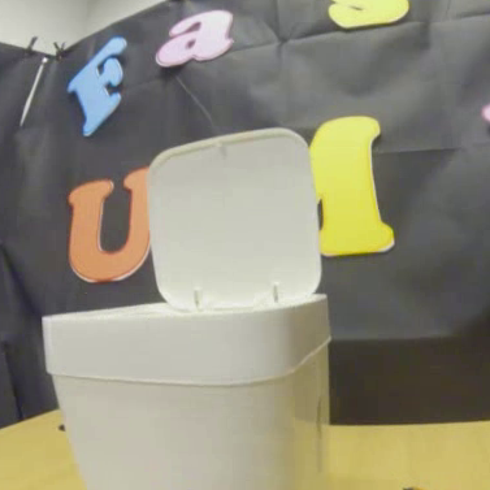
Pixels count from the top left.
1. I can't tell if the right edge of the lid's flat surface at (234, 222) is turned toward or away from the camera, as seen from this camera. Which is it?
Toward.
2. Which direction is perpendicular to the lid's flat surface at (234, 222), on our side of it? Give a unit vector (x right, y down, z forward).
x=-0.40, y=-0.03, z=-0.92
